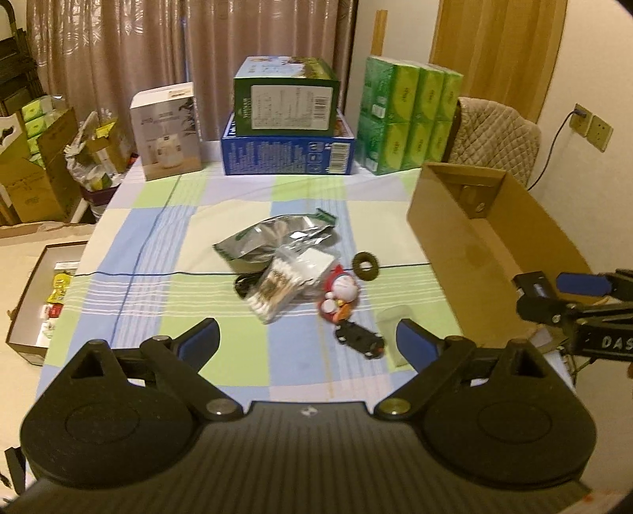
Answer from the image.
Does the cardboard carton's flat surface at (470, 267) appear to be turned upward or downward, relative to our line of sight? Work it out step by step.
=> Normal (right, down, forward): (-0.99, 0.08, -0.13)
Result: down
